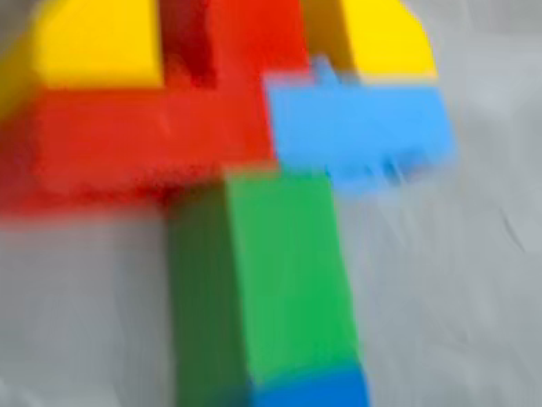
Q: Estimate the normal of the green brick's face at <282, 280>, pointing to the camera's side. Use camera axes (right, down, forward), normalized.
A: (0.51, -0.21, -0.84)
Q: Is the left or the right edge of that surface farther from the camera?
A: Right.
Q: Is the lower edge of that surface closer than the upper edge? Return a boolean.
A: True
